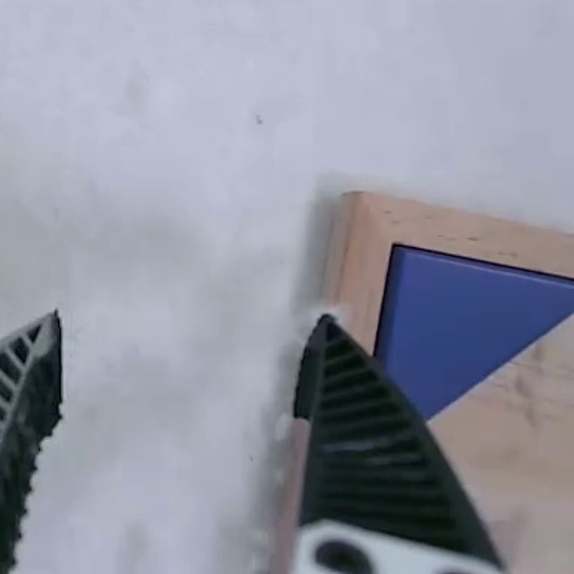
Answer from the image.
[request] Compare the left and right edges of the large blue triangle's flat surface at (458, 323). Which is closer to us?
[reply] left
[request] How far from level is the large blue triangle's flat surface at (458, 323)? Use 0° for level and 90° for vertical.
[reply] 3 degrees
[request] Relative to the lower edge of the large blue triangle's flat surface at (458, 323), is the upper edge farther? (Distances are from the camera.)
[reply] no
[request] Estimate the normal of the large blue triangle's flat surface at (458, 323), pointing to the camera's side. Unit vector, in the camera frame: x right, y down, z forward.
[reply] [0.36, 0.16, -0.92]
